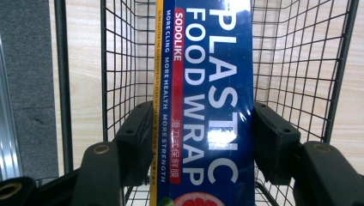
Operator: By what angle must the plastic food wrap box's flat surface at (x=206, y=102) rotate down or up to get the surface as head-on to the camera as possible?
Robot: Turn it 4 degrees down
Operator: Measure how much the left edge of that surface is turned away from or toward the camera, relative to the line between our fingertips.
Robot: 2 degrees toward the camera
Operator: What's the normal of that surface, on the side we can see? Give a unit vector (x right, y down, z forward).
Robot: x=0.04, y=-0.07, z=-1.00
